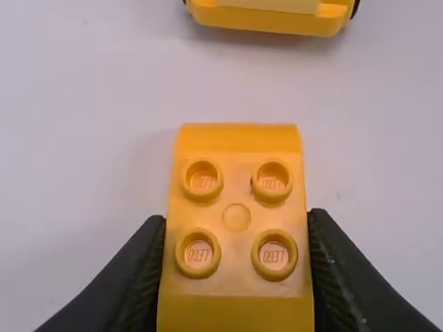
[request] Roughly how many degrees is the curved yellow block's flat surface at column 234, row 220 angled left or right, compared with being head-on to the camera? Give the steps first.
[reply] Normal (right, down, forward): (-0.06, -0.38, -0.92)
Result: 2 degrees left.
